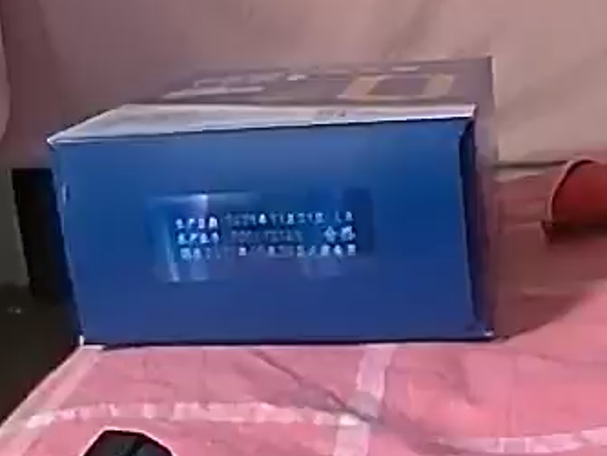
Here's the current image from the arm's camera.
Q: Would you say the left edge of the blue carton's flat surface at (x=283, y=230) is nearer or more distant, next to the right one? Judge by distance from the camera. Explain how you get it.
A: Normal (right, down, forward): x=-0.25, y=0.25, z=-0.94
Result: more distant
